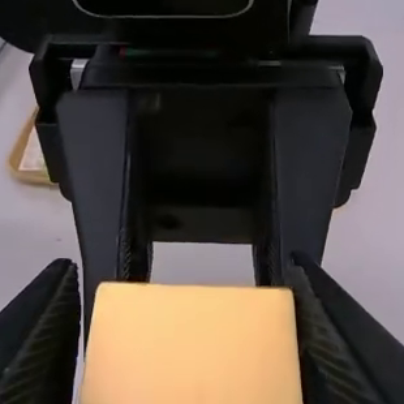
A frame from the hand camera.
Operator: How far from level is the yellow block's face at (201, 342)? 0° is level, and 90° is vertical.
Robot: 13 deg
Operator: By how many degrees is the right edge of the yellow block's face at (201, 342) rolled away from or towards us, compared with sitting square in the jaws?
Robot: towards by 3 deg
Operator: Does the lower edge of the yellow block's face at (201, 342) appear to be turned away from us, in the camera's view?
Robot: nope
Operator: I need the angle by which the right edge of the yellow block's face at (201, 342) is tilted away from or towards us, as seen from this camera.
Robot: towards by 1 deg
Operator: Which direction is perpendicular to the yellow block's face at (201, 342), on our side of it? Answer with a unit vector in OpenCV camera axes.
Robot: (-0.02, -0.47, -0.88)
